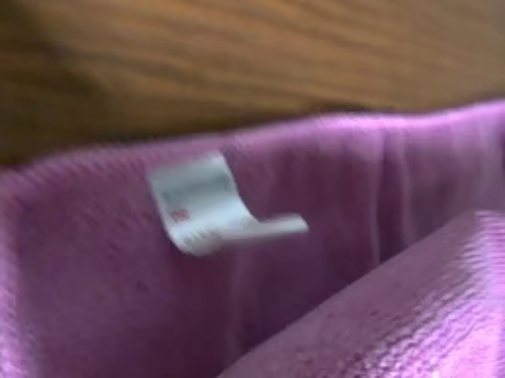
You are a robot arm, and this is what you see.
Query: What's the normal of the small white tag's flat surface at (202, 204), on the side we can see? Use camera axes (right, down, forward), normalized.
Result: [0.72, -0.01, -0.69]
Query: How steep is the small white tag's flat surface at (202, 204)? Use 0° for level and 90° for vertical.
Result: 4°.
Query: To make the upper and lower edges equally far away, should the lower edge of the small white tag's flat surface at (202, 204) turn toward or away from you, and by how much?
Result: 0°.
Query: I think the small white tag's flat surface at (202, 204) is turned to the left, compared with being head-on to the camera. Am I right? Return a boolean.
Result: False
